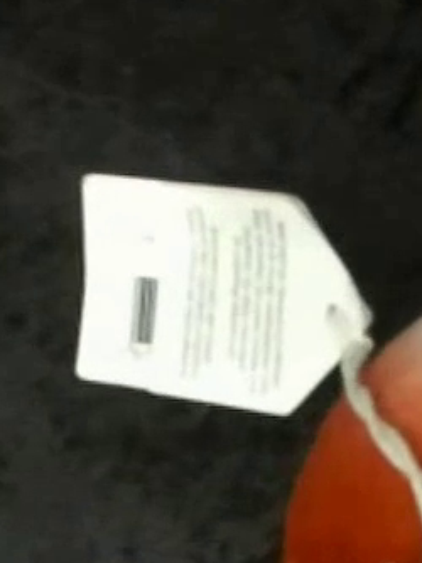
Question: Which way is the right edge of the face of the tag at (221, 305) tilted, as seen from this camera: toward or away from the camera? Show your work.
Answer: Normal (right, down, forward): x=-0.66, y=0.03, z=-0.75
Result: Toward the camera.

